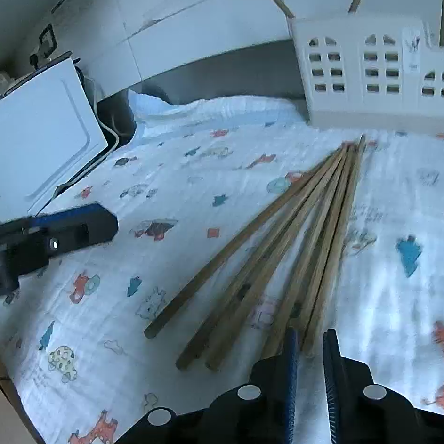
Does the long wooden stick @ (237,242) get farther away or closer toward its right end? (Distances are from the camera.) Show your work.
Ends: right (335,153); left (146,336)
Axis, left to right (right, down, forward): (0.70, -0.62, 0.36)
Result: farther away
